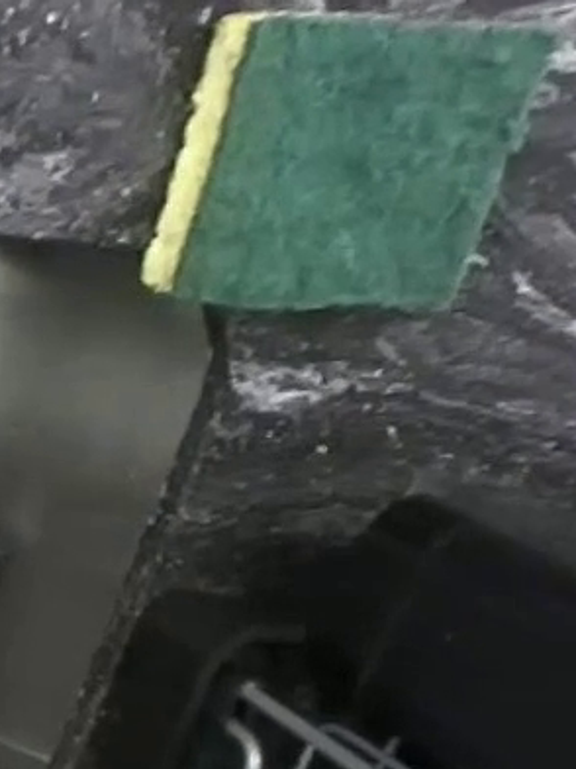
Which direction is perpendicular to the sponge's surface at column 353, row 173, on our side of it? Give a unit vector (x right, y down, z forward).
x=0.54, y=0.34, z=-0.77

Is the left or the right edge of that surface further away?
the right edge

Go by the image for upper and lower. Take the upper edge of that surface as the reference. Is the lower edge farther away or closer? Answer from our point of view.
farther away

